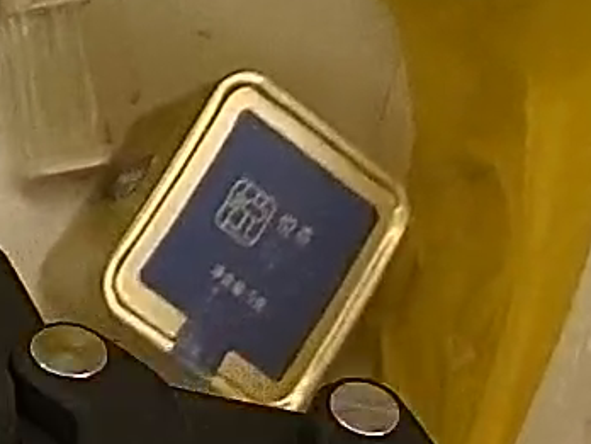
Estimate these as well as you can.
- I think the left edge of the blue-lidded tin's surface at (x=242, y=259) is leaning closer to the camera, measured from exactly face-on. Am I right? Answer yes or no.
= yes
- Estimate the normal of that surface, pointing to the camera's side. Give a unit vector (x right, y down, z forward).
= [0.40, -0.02, -0.92]
